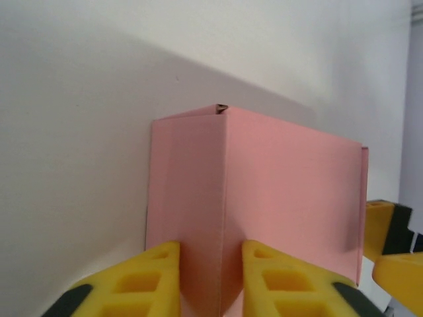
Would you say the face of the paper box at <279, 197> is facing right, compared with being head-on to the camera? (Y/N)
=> Y
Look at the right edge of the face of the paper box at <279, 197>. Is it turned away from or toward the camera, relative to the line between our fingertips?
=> away from the camera
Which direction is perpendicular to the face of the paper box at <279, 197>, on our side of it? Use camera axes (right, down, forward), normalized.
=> [0.71, 0.00, -0.71]
